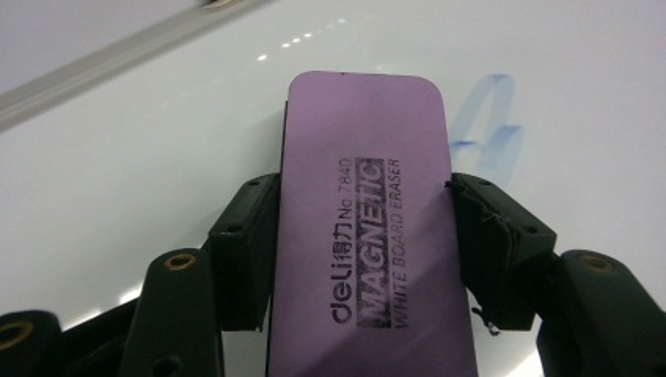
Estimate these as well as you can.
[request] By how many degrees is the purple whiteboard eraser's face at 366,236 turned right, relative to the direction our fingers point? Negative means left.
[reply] 5
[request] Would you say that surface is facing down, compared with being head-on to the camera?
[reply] no
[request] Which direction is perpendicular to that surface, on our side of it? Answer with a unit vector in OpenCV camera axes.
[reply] x=0.06, y=-0.38, z=-0.92
